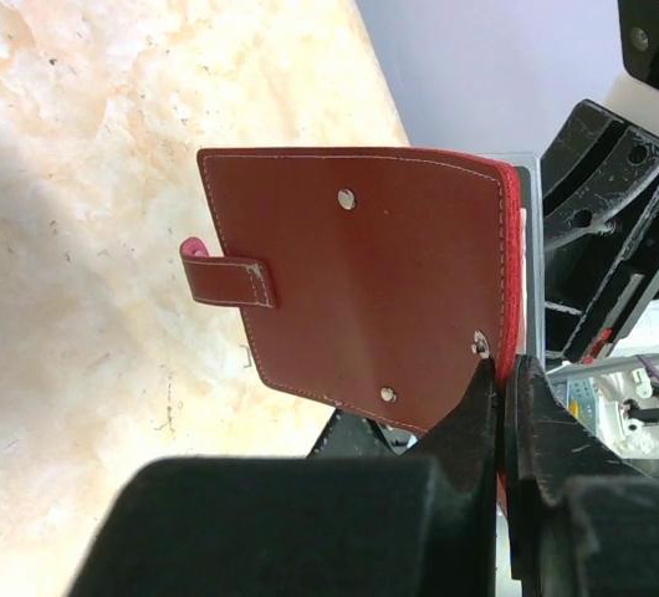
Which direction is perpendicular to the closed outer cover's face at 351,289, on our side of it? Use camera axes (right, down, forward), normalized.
(-0.64, 0.38, -0.66)
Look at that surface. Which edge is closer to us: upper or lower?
The upper edge
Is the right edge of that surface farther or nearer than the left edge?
Nearer
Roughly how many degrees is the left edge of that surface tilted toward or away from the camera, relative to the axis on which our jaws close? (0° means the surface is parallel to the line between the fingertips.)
Away from the camera by 23 deg
